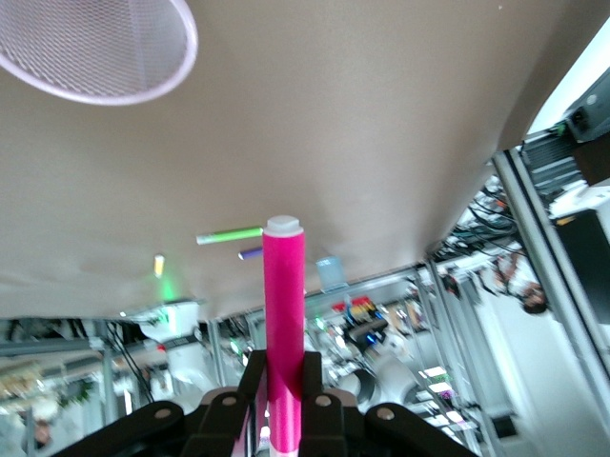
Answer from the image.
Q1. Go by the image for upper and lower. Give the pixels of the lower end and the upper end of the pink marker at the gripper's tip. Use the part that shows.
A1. (286, 456) and (282, 216)

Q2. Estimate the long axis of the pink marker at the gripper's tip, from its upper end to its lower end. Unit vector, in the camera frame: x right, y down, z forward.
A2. [0.00, 0.96, 0.27]

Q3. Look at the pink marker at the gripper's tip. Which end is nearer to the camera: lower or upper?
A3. upper

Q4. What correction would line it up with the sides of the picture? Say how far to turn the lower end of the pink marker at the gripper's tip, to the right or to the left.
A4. turn it 1° left

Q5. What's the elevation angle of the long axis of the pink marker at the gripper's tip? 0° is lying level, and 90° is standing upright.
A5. 53°

